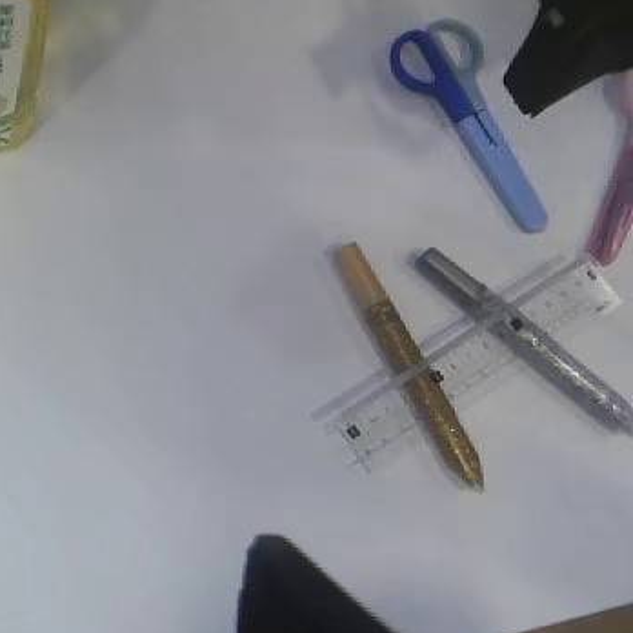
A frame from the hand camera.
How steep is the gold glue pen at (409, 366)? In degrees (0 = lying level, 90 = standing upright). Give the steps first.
Ends: lower (479, 491); upper (343, 247)
Axis, upper to lower (right, down, forward): (0.46, 0.88, -0.09)
Up: (0.36, -0.28, -0.89)
Result: 0°
